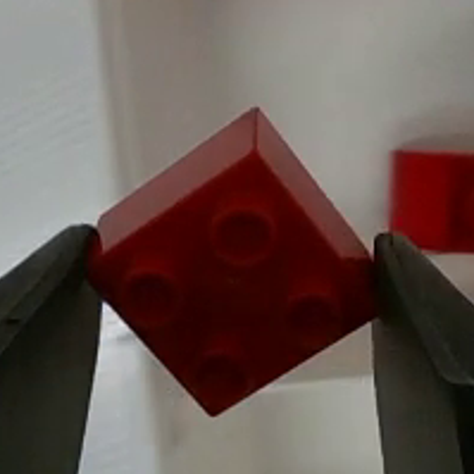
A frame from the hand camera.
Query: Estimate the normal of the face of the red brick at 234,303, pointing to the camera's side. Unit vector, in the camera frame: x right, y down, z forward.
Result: x=-0.03, y=0.37, z=-0.93
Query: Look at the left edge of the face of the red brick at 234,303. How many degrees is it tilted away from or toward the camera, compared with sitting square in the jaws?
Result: toward by 1°
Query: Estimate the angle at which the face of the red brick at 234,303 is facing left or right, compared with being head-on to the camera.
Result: left by 2°
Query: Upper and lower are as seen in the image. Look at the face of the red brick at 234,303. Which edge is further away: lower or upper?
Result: lower
